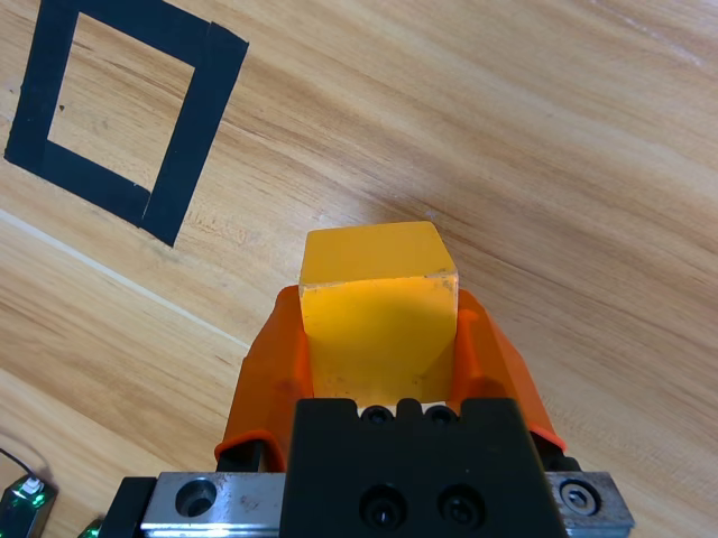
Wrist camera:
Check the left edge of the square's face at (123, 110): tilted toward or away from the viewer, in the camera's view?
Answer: away
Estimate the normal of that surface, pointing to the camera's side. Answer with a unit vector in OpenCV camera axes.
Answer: [-0.17, 0.20, -0.97]
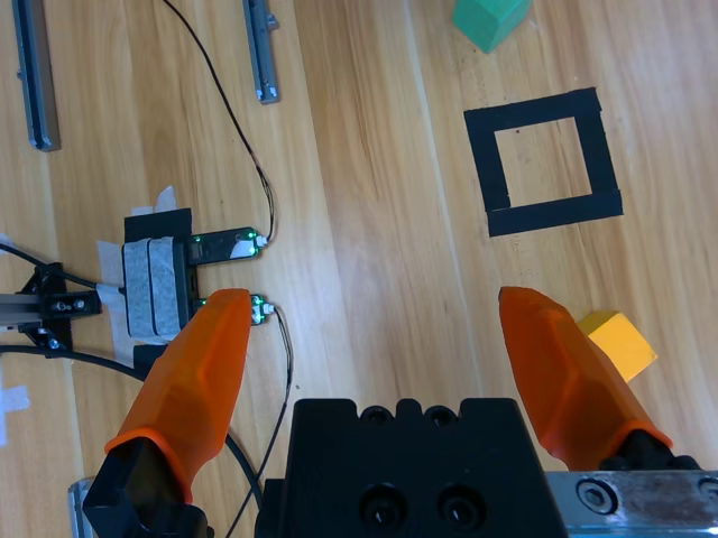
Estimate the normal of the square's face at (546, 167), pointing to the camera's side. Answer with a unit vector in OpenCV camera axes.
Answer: [-0.06, -0.09, -0.99]
